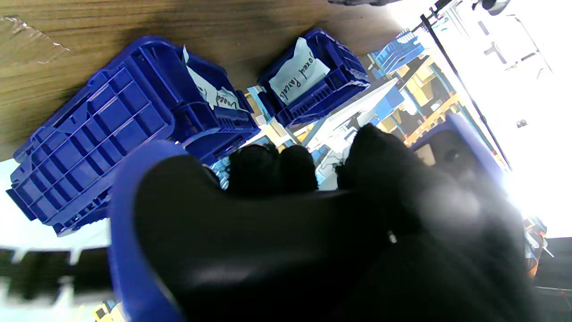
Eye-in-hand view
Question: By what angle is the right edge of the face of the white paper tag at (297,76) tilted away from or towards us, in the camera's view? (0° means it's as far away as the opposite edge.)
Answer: Towards by 23°.

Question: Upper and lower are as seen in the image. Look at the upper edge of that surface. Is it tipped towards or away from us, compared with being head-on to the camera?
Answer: Towards.

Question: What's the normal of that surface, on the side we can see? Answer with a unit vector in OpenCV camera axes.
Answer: [-0.43, 0.42, -0.80]

